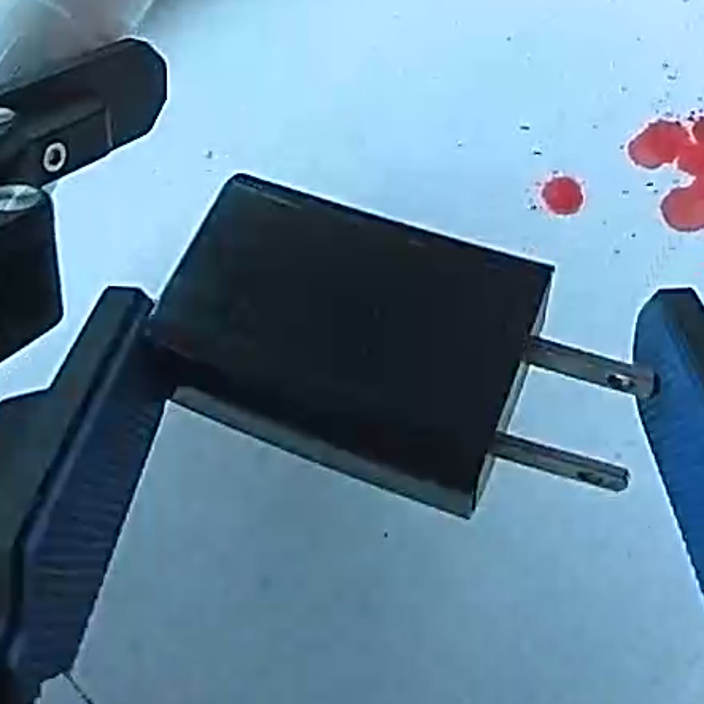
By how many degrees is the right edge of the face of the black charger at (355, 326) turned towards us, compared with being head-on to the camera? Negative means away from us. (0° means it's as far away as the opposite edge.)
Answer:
3
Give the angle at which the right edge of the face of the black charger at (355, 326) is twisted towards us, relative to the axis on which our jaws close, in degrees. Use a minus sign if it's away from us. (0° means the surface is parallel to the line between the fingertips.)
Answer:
1
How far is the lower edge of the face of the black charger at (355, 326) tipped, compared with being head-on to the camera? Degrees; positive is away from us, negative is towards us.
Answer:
-23
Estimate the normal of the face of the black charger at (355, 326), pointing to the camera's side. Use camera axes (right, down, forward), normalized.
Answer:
x=-0.05, y=-0.36, z=-0.93
